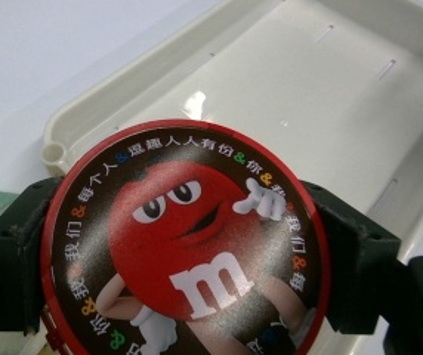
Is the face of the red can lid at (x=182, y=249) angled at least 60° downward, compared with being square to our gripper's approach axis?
No.
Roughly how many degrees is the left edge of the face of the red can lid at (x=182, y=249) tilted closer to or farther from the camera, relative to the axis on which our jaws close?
4° closer to the camera.
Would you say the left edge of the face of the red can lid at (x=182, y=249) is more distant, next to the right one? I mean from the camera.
No.
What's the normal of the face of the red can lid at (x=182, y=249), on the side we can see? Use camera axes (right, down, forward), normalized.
x=0.26, y=-0.31, z=-0.92
